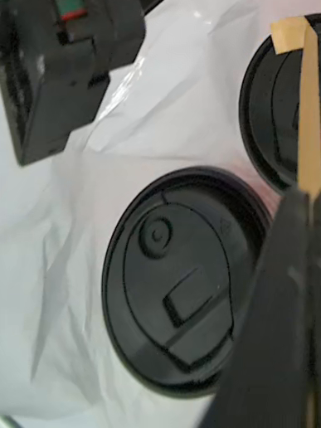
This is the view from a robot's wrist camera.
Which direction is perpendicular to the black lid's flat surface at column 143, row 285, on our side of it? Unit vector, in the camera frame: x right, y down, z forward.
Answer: [-0.42, 0.03, -0.91]
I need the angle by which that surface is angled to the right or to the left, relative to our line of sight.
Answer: 26 degrees left
